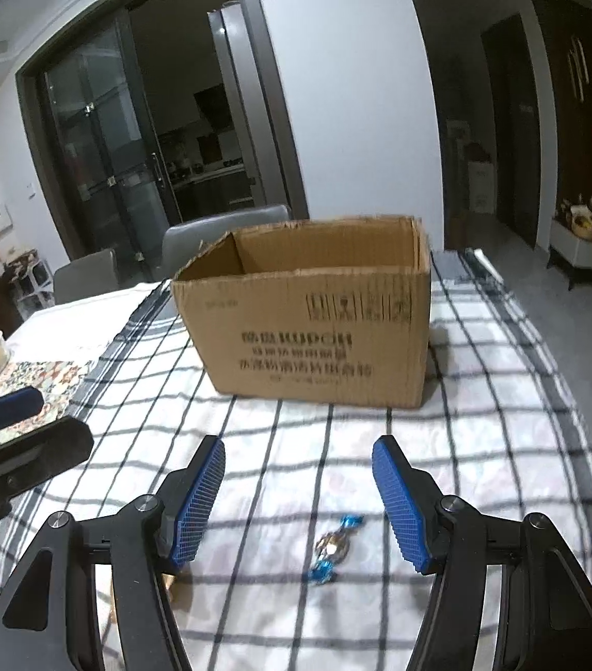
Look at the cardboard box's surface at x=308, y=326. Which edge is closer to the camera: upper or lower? upper
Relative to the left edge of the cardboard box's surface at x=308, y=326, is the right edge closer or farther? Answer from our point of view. closer
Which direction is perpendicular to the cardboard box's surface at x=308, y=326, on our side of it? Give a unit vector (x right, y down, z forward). [-0.28, 0.61, -0.74]
